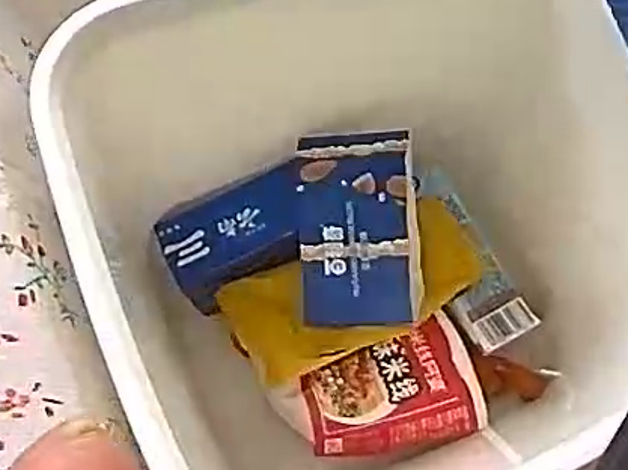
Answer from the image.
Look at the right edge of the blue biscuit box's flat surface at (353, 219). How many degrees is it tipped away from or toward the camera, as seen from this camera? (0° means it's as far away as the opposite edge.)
6 deg toward.
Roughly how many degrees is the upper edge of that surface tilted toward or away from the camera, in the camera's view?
5 deg away.
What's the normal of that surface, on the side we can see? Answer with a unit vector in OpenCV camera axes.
x=-0.14, y=-0.06, z=-0.99
